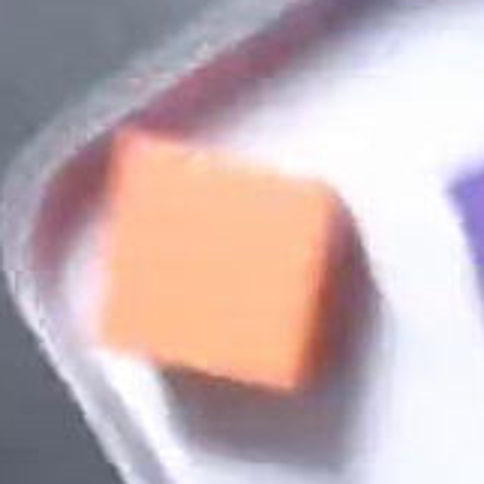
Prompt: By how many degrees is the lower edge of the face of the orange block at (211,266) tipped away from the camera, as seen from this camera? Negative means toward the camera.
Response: -5

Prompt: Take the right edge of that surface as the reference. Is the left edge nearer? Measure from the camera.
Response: No

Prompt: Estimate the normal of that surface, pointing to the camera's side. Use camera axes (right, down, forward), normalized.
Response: x=-0.18, y=-0.11, z=-0.98

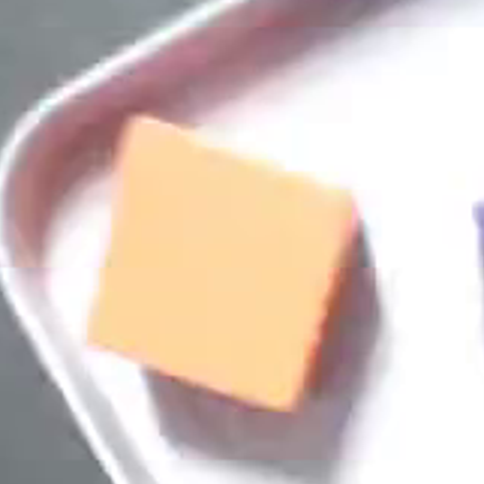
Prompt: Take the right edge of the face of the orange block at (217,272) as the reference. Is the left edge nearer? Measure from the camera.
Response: No

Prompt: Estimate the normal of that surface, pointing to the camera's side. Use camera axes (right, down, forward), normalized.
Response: x=-0.13, y=-0.06, z=-0.99

